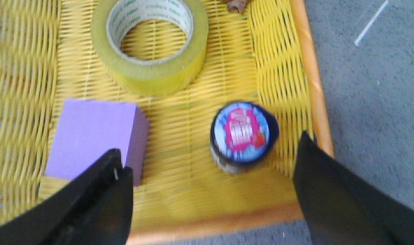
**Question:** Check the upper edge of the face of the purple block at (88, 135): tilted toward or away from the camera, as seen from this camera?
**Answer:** Away from the camera

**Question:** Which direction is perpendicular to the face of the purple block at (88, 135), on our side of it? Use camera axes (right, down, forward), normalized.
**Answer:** (-0.02, -0.26, -0.96)

